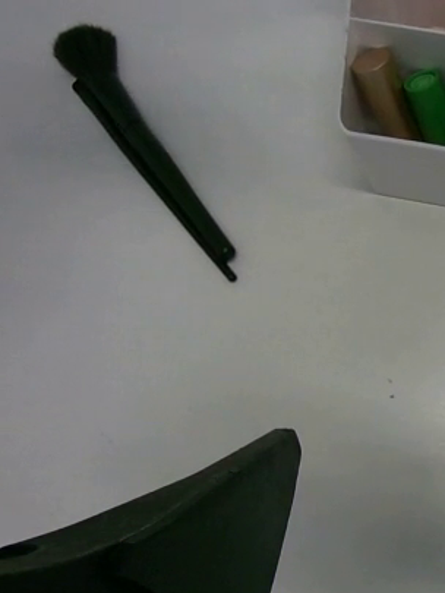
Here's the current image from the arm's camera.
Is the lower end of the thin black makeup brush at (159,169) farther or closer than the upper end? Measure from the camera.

closer

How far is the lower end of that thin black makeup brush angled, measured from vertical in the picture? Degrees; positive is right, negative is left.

36

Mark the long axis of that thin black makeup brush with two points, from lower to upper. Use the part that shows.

(238,278) and (58,33)

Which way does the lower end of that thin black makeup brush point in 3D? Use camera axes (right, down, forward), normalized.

[0.48, 0.74, -0.47]

